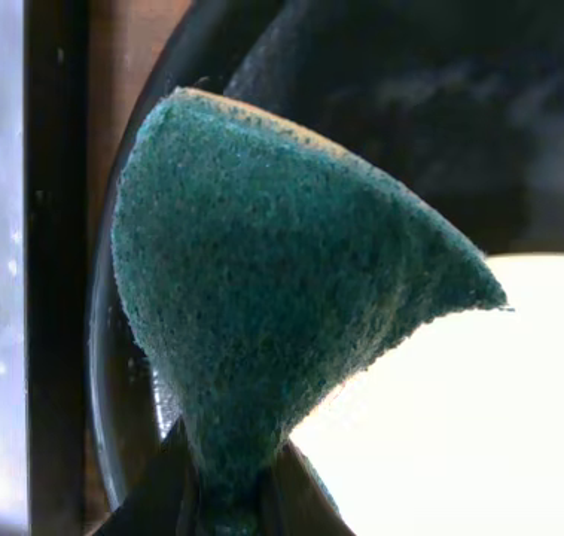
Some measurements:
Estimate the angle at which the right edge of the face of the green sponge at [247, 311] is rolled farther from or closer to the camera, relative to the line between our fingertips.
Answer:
0 degrees
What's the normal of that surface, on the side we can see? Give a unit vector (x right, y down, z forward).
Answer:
x=0.11, y=0.05, z=-0.99
